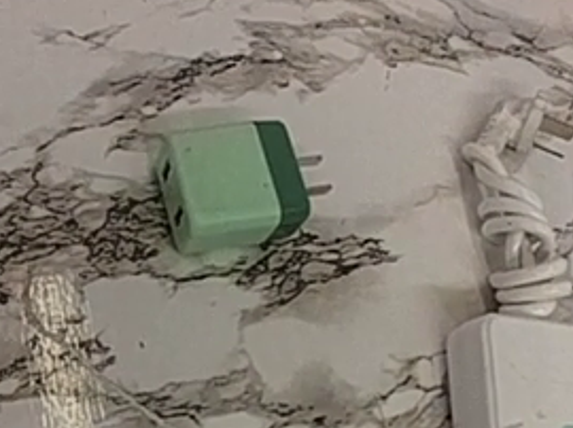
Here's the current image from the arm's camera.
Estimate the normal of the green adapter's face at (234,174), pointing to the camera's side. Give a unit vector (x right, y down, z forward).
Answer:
(0.32, -0.40, -0.86)
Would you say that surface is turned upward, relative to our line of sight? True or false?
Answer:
true
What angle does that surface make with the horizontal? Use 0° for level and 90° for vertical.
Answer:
3°
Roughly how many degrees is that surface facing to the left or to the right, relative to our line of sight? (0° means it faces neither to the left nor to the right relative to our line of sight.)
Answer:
17° to the right
